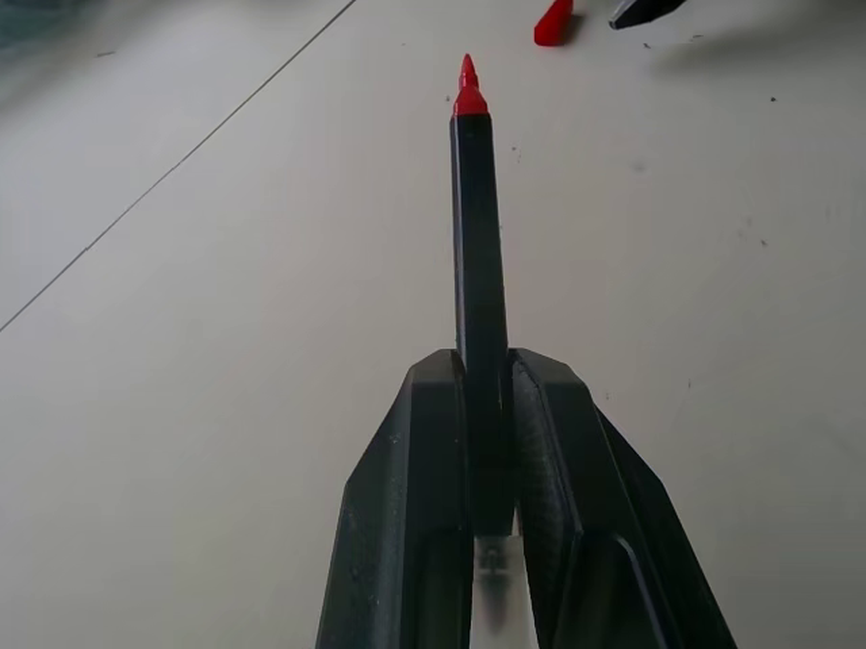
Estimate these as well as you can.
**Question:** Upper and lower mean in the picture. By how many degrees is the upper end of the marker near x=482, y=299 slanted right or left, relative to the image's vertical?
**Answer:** Left by 4°

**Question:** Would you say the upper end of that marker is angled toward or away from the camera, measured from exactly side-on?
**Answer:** Away

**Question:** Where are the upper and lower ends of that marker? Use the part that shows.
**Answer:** x=464, y=55 and x=498, y=535

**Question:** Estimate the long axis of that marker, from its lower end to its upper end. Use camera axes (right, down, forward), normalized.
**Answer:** x=-0.03, y=-0.91, z=0.40

